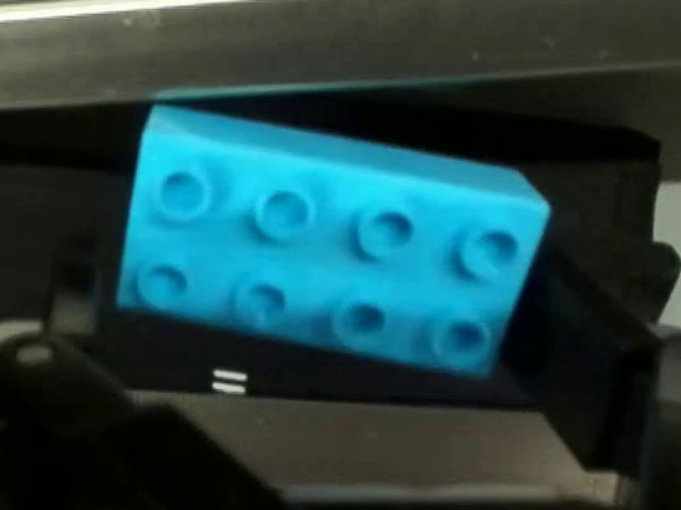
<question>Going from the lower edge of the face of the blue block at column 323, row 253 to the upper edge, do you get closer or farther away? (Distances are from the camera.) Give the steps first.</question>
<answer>Normal (right, down, forward): x=0.10, y=0.29, z=-0.95
Result: Closer</answer>
